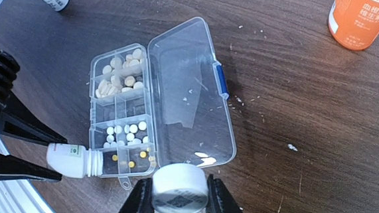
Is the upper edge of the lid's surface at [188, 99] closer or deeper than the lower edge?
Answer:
Deeper
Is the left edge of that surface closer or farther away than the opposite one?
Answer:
Farther away
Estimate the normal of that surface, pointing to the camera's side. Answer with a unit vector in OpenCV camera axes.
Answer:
x=-0.26, y=-0.25, z=-0.93
